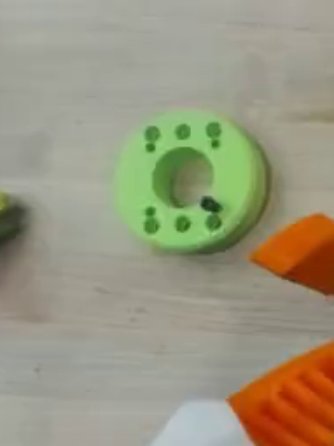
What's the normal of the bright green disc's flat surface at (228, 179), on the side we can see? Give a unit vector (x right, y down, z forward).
[-0.49, -0.21, -0.85]
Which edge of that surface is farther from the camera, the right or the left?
Left
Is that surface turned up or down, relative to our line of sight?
Up
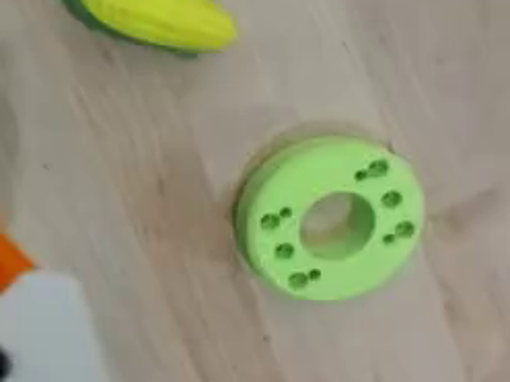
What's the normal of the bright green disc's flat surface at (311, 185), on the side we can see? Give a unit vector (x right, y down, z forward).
[0.42, 0.30, -0.86]
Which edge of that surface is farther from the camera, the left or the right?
Right
